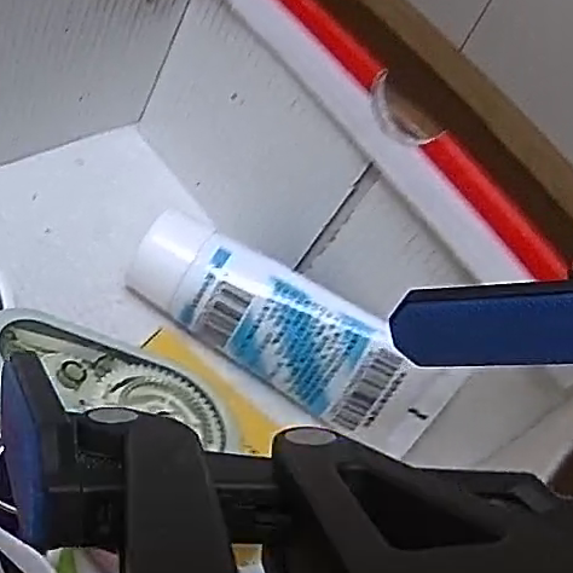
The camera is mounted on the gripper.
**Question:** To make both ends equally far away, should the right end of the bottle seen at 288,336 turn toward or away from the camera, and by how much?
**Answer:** turn it toward the camera by 7 degrees

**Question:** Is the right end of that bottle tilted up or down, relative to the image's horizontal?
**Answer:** down

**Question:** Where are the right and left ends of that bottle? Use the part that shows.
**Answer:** 430,434 and 144,238

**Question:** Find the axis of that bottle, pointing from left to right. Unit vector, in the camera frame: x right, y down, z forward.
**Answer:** [0.83, 0.55, 0.09]

